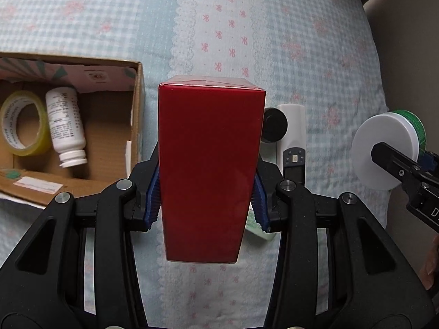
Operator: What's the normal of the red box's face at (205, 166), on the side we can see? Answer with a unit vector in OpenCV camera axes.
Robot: x=0.09, y=0.45, z=-0.89
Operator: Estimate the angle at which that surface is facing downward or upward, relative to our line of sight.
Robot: down by 28°
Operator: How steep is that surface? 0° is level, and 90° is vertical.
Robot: 26°
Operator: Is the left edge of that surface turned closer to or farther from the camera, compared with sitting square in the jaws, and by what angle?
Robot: closer by 1°
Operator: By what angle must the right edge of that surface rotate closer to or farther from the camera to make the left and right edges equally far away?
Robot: turn it closer to the camera by 2°
